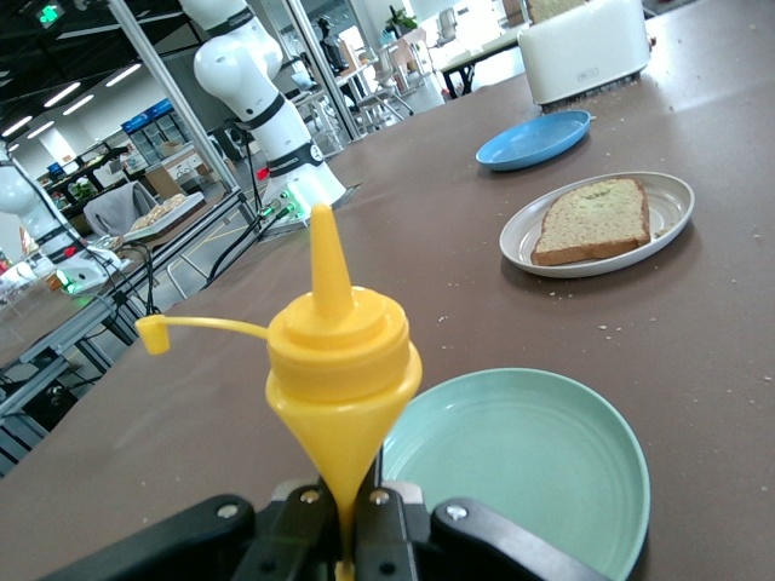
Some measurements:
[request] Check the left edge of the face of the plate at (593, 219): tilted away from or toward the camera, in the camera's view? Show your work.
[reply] Normal (right, down, forward): x=-0.43, y=-0.78, z=-0.45
Result: away
